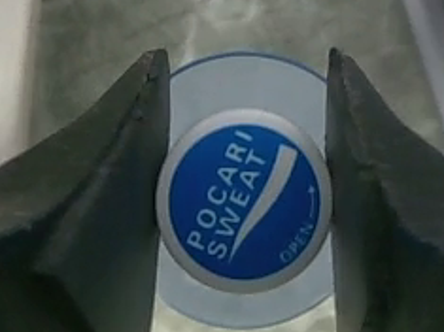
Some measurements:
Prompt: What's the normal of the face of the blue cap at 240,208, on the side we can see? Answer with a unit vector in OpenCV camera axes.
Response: x=0.00, y=-0.04, z=-1.00

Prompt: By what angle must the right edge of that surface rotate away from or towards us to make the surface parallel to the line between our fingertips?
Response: Turn it 5 deg towards us

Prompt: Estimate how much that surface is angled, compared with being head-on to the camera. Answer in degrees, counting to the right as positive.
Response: 2

